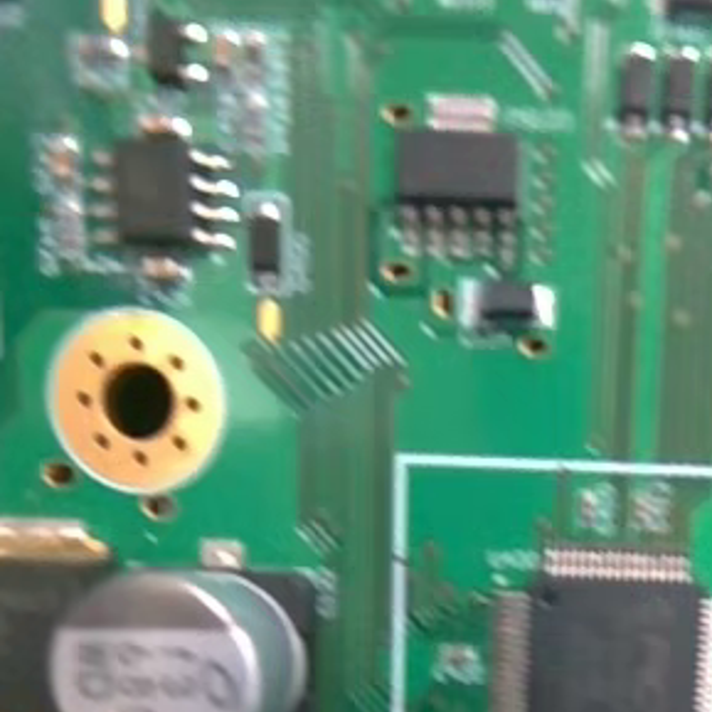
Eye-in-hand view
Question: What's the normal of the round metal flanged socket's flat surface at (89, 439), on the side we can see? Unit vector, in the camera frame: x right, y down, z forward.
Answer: (-0.20, -0.21, -0.96)

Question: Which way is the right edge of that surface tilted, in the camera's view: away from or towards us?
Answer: Towards

